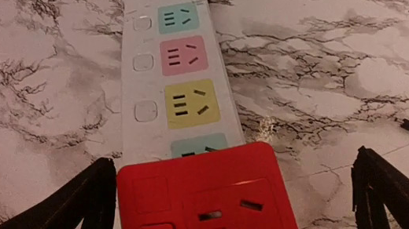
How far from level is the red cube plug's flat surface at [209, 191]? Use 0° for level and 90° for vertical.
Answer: 2 degrees
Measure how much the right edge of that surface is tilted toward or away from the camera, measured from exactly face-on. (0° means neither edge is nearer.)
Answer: 4 degrees toward
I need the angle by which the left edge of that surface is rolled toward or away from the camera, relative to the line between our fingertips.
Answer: 1 degree away
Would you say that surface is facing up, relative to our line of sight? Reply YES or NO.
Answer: YES
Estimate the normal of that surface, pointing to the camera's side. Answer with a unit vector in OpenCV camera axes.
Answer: (-0.09, -0.42, -0.90)
